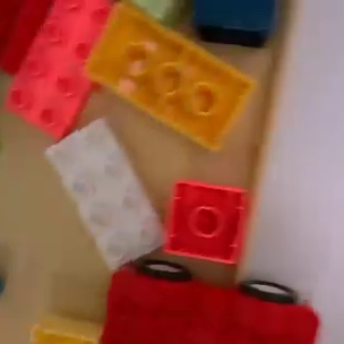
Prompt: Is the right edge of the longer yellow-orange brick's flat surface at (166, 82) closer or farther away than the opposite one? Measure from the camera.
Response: closer

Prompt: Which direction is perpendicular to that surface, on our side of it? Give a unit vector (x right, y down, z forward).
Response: (-0.14, -0.02, -0.99)

